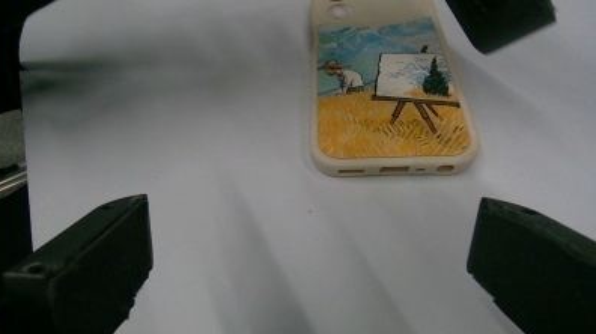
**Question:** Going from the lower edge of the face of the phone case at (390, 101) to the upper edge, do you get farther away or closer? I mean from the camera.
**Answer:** Farther away.

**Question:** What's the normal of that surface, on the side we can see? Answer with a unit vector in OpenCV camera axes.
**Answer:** x=-0.10, y=-0.55, z=-0.83

